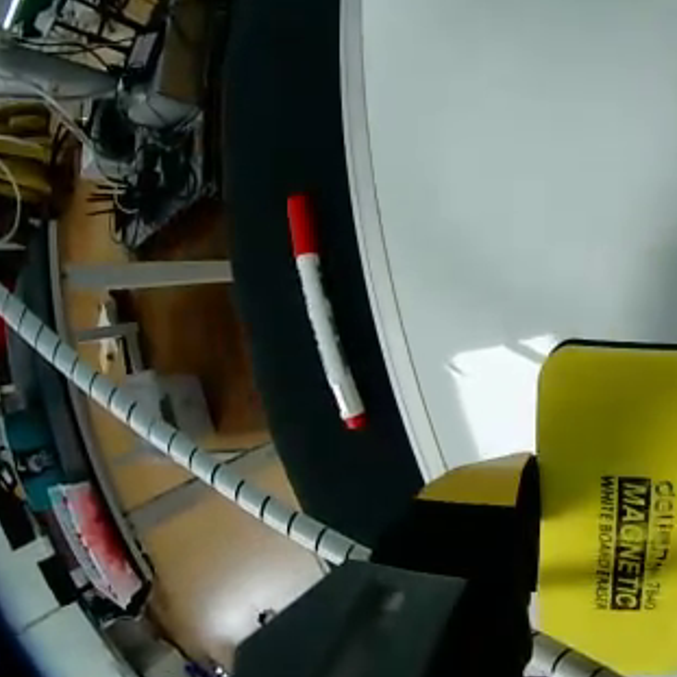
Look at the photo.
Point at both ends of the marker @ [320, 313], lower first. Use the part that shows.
[357, 429] and [297, 194]

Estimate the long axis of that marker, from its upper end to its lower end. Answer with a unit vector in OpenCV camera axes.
(0.28, 0.96, -0.04)

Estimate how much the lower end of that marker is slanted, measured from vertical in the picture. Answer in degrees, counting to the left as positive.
-14

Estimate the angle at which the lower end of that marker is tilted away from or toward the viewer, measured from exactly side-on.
toward by 6 degrees

